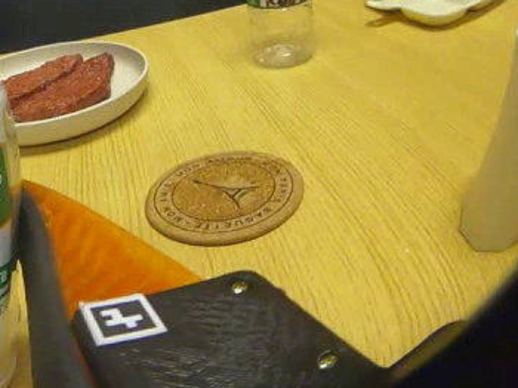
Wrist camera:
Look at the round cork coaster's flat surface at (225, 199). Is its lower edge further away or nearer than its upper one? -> nearer
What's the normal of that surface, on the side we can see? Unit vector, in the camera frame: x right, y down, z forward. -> x=0.02, y=-0.74, z=-0.68
